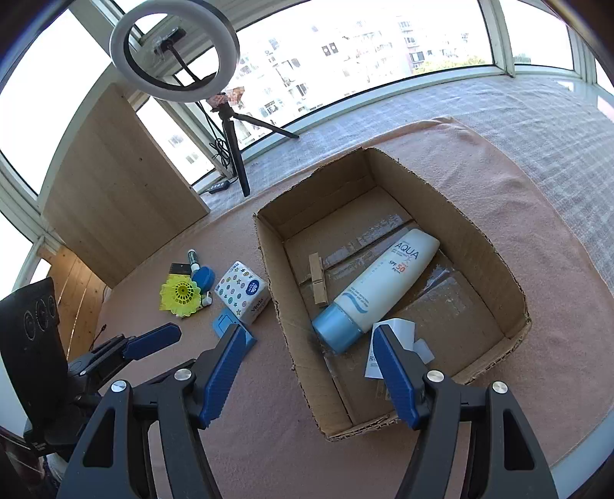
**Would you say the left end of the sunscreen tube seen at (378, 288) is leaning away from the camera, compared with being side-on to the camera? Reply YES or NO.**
NO

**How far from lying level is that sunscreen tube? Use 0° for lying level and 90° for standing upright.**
3 degrees

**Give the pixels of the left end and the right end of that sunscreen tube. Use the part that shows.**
(322, 340) and (432, 234)

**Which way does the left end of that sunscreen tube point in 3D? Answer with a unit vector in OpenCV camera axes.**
x=-0.75, y=0.65, z=-0.12

